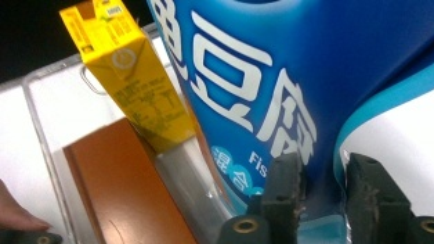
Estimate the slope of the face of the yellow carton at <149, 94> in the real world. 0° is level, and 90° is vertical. 90 deg.
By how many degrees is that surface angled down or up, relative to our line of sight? 36 deg down.
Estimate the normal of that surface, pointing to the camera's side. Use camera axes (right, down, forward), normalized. x=0.45, y=0.61, z=-0.65
